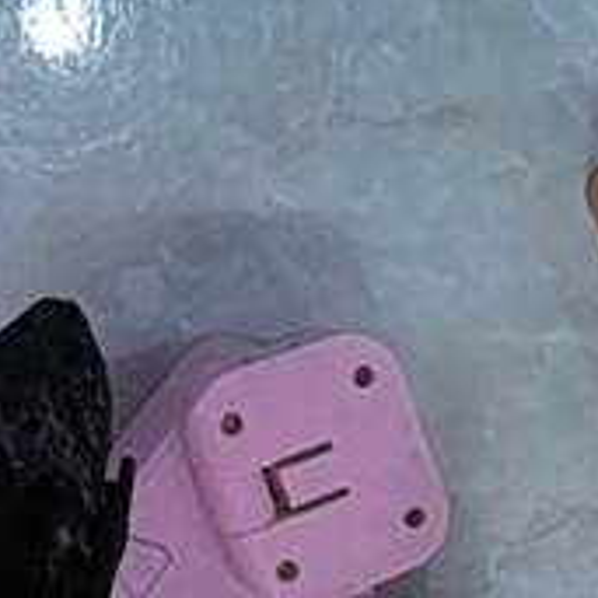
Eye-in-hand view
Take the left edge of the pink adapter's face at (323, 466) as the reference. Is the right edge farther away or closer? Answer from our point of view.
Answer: Farther away
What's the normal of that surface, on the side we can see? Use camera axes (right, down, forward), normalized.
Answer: (0.31, 0.04, -0.95)
